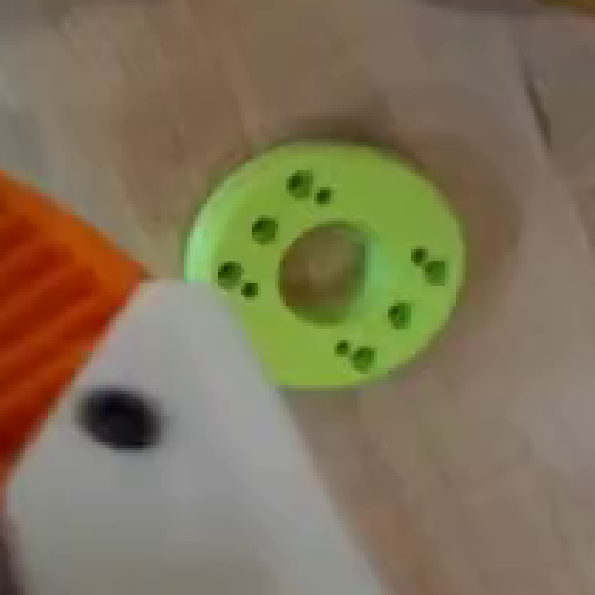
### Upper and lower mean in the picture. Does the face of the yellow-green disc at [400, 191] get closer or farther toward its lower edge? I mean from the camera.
Farther.

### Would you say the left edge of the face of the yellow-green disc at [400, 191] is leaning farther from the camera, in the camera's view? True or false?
False.

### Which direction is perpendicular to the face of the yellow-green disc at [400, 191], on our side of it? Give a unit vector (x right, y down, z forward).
[0.39, 0.32, -0.86]

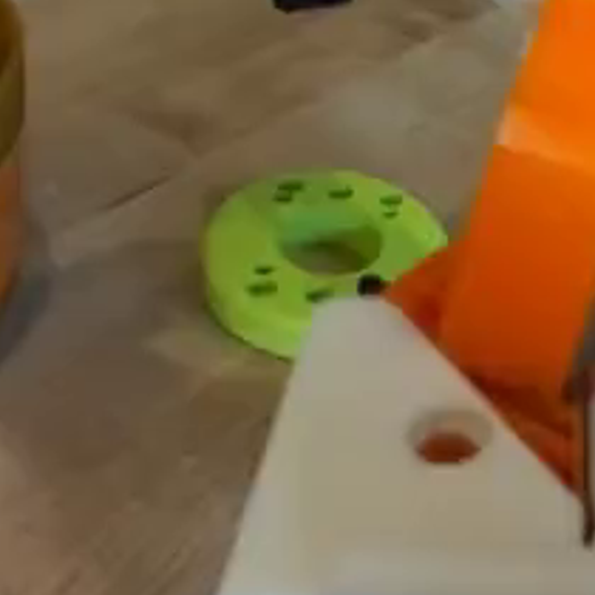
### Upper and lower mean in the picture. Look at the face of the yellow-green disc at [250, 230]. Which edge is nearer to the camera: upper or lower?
Lower.

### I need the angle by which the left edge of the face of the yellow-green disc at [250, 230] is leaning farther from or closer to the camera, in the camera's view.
2 deg closer.

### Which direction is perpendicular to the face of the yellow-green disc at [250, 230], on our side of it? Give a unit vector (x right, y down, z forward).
[0.05, -0.71, -0.71]

